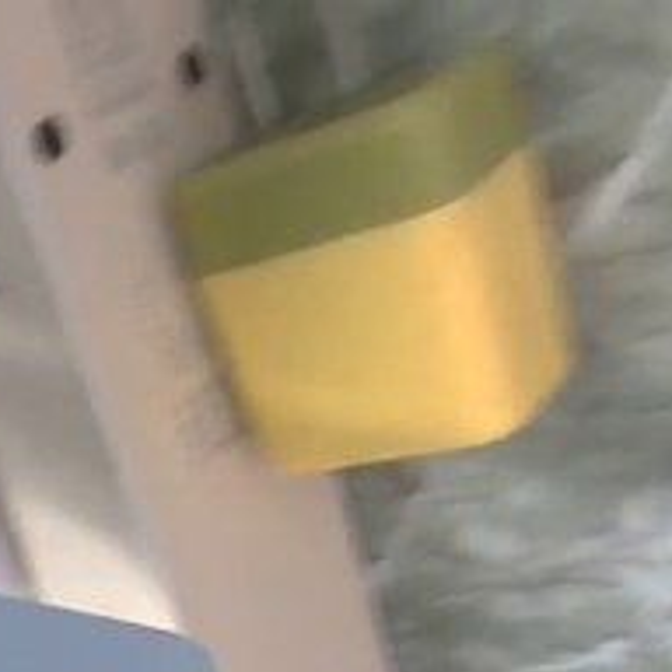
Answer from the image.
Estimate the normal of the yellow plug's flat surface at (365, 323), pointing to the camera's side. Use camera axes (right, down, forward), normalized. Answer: x=-0.49, y=0.40, z=-0.78
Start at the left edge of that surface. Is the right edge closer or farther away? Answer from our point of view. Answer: Closer
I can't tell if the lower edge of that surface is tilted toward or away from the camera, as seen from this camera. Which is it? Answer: Away from the camera
